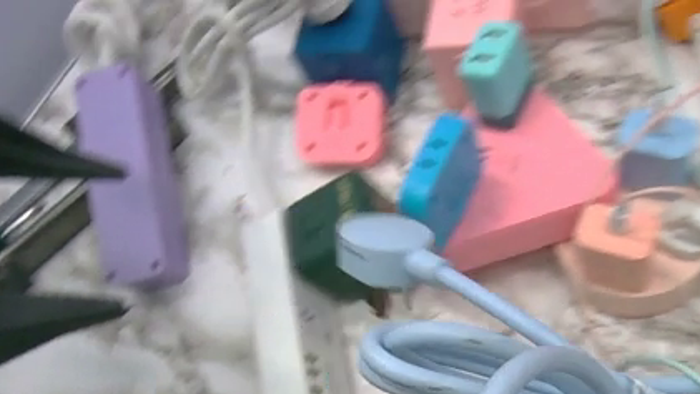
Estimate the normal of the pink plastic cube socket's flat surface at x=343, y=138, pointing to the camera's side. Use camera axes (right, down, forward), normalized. [-0.39, -0.20, -0.90]
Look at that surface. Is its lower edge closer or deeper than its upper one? closer
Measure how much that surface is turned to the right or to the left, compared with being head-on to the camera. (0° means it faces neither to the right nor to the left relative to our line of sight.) 25° to the left
